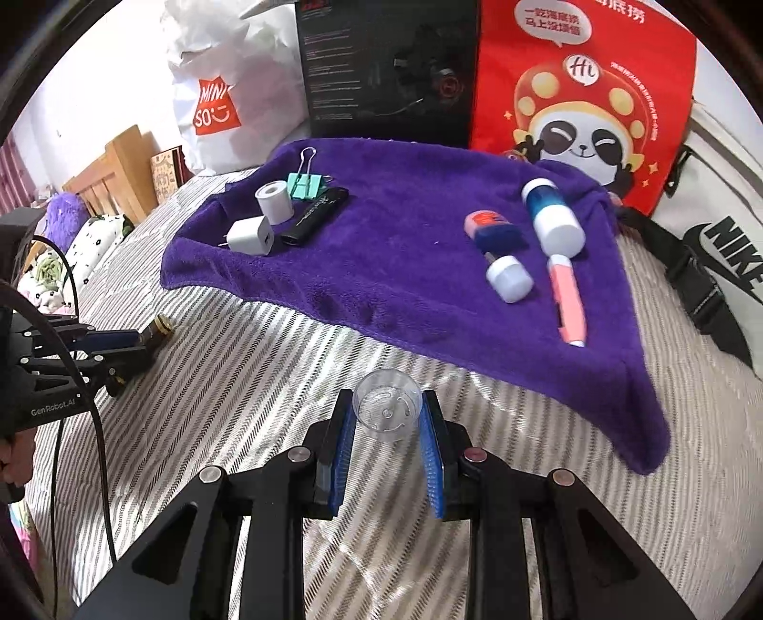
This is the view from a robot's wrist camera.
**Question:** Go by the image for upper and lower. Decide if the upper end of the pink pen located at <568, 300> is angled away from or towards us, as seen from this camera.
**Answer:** Away from us

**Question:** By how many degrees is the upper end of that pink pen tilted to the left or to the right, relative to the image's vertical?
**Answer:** 13 degrees to the left

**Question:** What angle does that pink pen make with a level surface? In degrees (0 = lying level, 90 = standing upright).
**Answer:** 1 degree

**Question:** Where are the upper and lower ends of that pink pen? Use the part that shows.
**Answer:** <556, 254> and <577, 347>

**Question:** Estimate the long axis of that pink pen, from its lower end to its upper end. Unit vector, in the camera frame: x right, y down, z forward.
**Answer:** (0.22, -0.78, 0.59)

